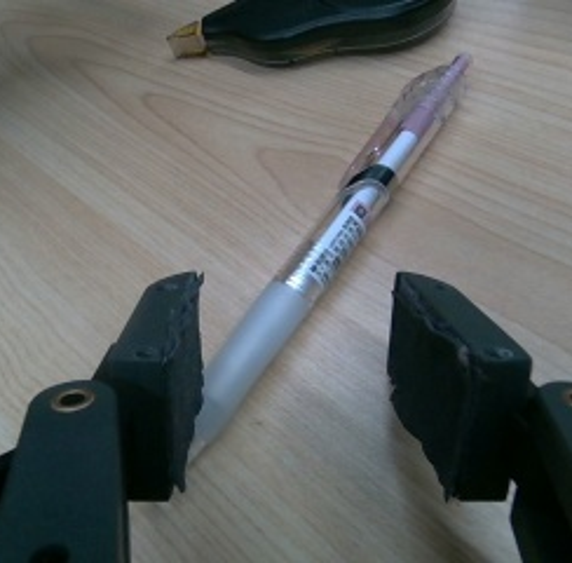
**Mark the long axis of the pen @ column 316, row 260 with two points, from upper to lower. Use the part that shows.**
column 465, row 53 and column 179, row 449

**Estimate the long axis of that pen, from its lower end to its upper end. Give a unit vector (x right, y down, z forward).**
x=0.55, y=-0.75, z=0.38

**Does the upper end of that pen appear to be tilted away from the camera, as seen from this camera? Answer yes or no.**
yes

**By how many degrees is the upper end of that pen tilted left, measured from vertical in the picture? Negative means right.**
-36

